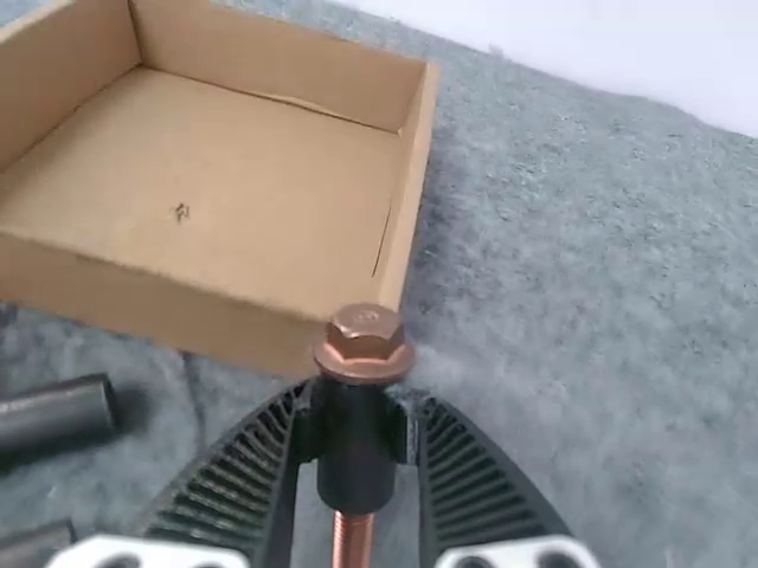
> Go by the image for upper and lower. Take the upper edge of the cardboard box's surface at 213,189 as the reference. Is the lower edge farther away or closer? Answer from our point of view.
Closer.
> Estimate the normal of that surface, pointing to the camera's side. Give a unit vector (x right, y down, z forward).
(0.18, -0.64, -0.74)
